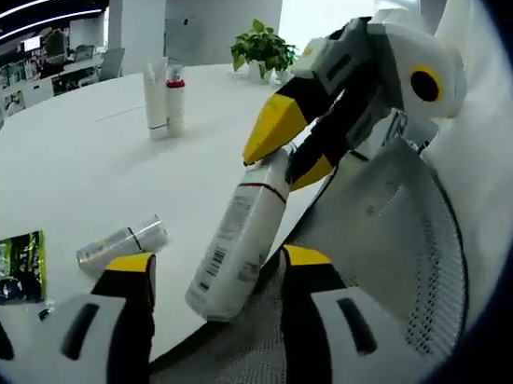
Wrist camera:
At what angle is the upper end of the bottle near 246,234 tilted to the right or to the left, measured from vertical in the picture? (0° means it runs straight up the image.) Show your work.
Ends: upper 279,145; lower 204,319
Result: Right by 24°
